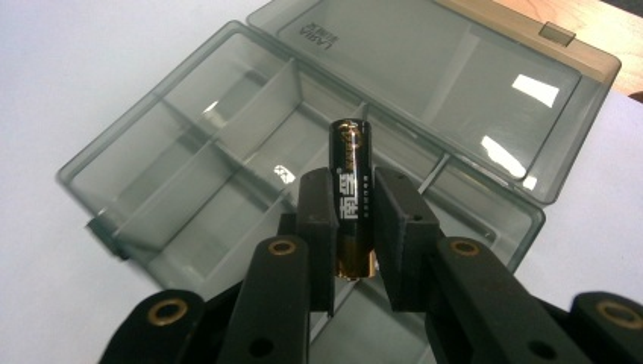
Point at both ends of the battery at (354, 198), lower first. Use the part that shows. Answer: (355, 279) and (353, 118)
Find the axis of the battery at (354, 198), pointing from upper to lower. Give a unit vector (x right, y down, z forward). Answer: x=0.00, y=0.99, z=-0.12
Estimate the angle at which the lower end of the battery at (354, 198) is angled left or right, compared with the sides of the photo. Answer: Right by 1 degree
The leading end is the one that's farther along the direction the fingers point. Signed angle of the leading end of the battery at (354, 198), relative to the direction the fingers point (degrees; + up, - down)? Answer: 65
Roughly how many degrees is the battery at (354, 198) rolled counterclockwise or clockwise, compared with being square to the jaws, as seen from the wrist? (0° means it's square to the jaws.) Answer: Counterclockwise by 1 degree
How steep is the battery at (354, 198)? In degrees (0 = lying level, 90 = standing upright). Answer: 14 degrees
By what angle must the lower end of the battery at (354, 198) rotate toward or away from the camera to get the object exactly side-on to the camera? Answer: Turn it away from the camera by 4 degrees
